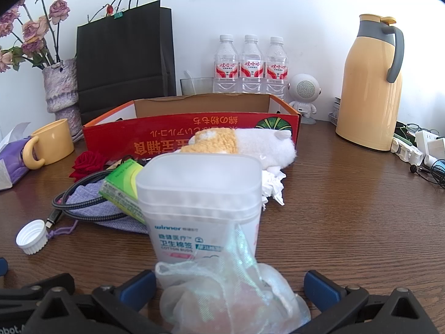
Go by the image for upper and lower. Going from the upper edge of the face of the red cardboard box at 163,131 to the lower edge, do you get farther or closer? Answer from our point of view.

farther

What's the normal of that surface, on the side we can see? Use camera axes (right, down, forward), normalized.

x=-0.03, y=0.44, z=-0.90

